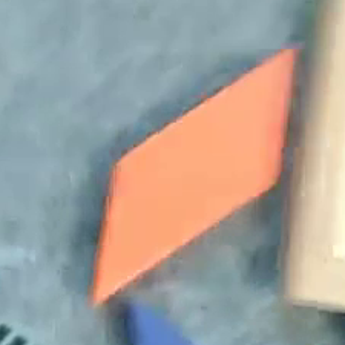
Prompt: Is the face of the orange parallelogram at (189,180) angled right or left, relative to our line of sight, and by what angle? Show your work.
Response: Normal (right, down, forward): x=0.20, y=-0.21, z=-0.96
Result: Right by 13°.

